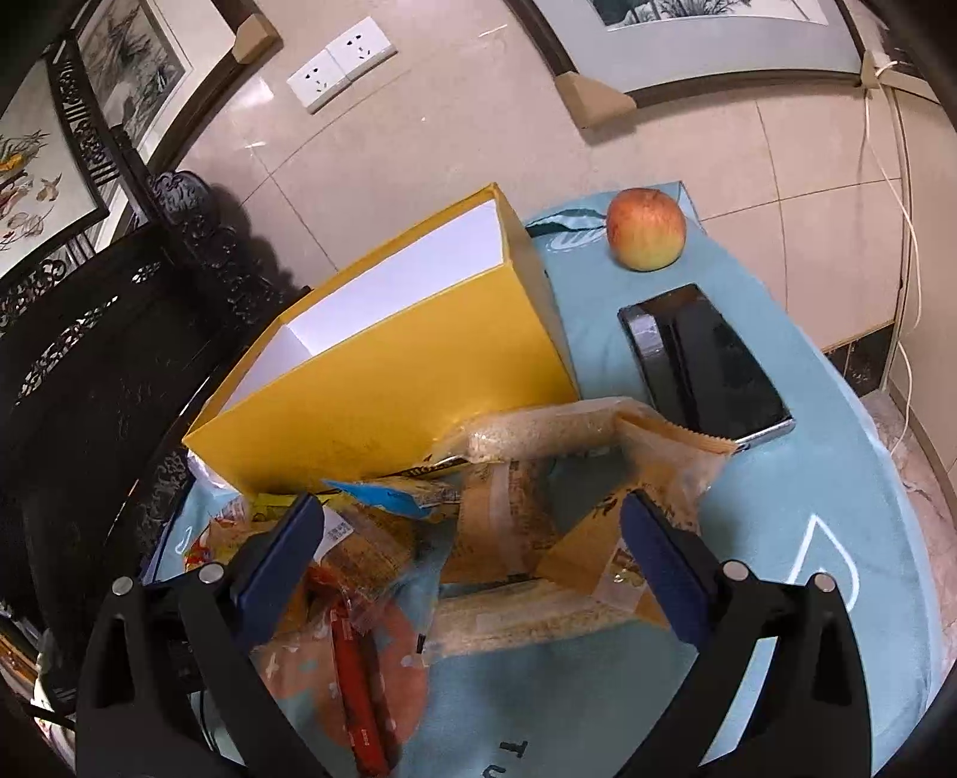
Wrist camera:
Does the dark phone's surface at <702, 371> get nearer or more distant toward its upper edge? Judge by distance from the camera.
more distant
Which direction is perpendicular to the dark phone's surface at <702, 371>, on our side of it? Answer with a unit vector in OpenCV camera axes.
x=-0.50, y=-0.69, z=-0.53
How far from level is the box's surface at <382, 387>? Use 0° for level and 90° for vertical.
89°
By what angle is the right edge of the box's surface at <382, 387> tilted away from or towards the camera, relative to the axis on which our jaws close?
towards the camera by 3°
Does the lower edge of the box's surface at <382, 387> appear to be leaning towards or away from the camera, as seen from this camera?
away from the camera
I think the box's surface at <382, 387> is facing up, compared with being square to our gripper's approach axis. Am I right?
no
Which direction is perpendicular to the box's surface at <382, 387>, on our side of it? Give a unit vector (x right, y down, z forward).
x=-0.05, y=0.65, z=-0.76
